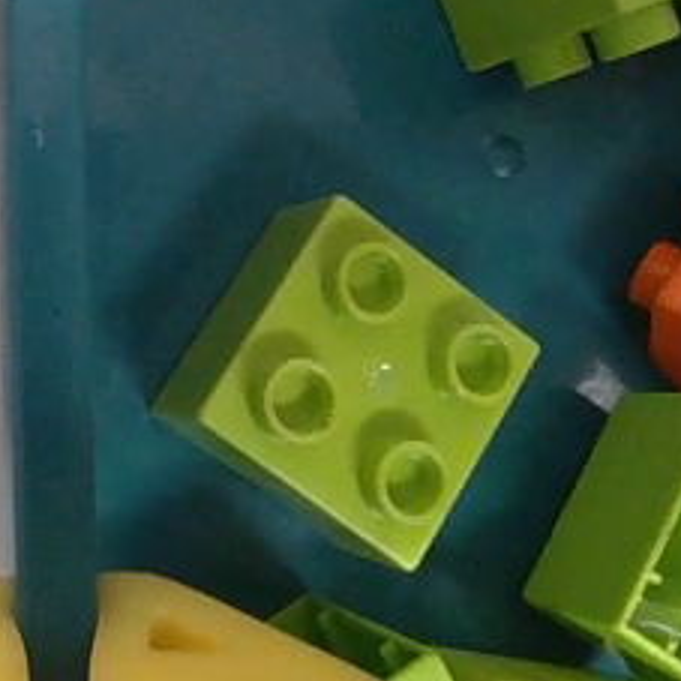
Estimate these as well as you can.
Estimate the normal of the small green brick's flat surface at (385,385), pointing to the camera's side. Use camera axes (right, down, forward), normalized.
(0.37, -0.05, -0.93)
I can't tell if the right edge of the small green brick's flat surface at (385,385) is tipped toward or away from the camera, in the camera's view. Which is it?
Away.
